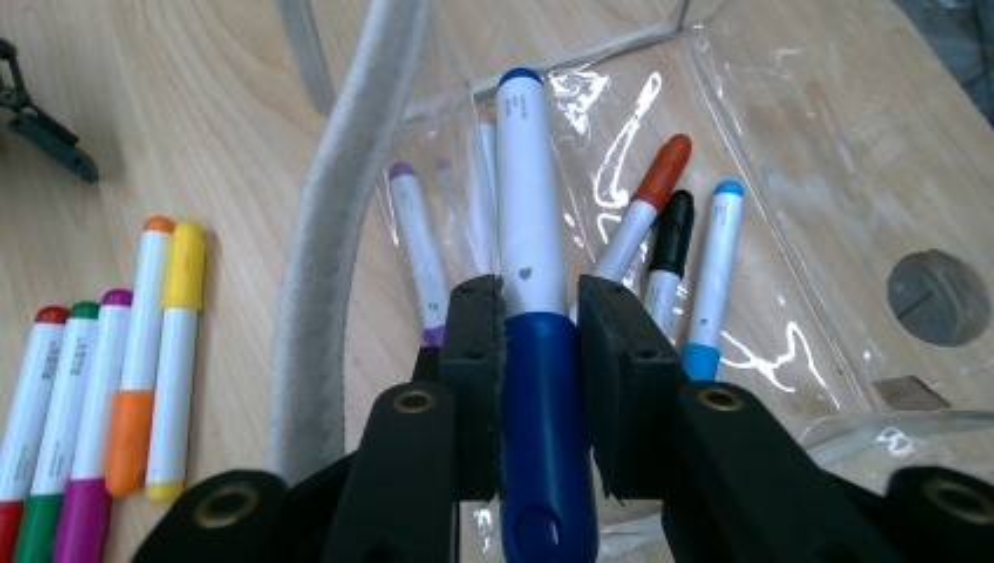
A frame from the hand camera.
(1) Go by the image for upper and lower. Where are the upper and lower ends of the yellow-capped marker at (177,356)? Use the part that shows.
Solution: (190,221) and (163,501)
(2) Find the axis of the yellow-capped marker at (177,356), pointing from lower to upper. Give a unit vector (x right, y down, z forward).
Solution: (-0.05, -0.97, 0.23)
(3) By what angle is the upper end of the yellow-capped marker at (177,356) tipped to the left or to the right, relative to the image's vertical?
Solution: Right by 5°
